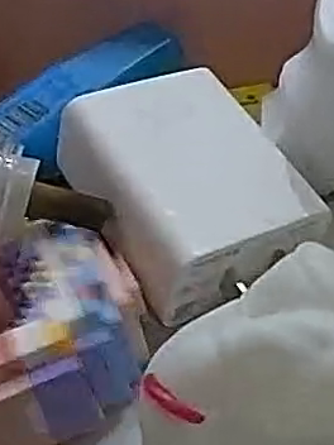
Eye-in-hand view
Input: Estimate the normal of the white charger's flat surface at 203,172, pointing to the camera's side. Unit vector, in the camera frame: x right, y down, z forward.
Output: [0.13, -0.62, -0.77]
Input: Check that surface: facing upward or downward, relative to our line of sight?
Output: Upward
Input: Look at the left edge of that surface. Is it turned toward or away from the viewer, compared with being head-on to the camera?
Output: Toward the viewer
